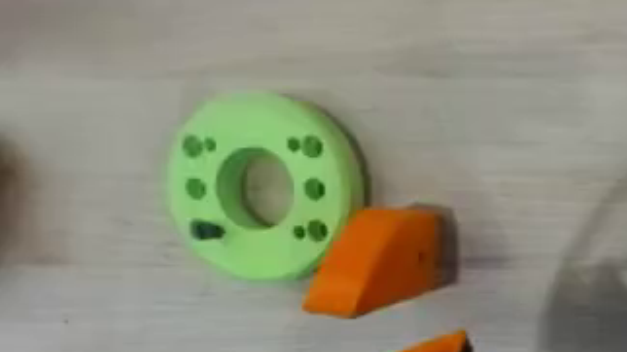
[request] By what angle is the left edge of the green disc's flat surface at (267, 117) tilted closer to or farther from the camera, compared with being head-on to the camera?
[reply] farther by 31°
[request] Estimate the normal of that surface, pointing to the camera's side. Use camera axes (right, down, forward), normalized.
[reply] x=-0.47, y=-0.02, z=-0.88
